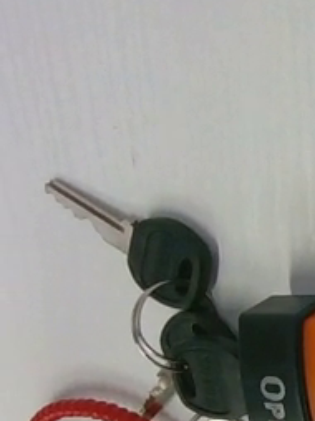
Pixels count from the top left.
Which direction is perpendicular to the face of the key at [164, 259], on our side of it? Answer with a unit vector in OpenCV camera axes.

x=-0.69, y=0.15, z=-0.71

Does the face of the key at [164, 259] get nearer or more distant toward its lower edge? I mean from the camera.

more distant

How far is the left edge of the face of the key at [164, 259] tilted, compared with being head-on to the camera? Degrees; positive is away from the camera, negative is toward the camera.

44

